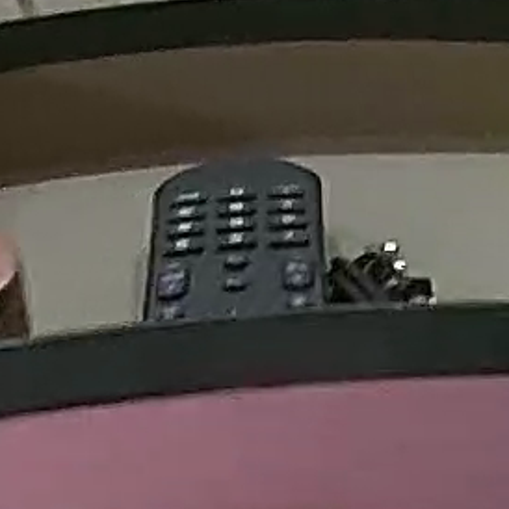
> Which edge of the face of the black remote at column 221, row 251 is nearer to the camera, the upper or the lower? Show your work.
Normal (right, down, forward): (-0.05, -0.86, -0.51)
Result: lower
